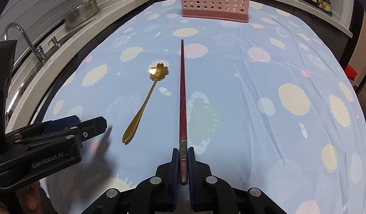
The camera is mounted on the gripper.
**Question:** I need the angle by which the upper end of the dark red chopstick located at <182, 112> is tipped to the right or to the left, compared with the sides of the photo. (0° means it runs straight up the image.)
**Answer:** 0 deg.

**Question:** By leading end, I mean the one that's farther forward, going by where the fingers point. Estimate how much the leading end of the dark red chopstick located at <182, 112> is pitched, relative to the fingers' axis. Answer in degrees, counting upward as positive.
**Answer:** 41

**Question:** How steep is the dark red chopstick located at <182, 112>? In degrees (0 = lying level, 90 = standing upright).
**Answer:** 2 deg.

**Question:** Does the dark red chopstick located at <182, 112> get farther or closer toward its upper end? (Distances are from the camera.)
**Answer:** Farther.

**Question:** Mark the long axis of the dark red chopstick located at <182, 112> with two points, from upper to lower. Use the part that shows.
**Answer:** <182, 39> and <183, 185>

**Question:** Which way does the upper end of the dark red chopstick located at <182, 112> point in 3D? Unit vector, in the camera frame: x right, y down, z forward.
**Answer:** [-0.01, -0.78, 0.62]

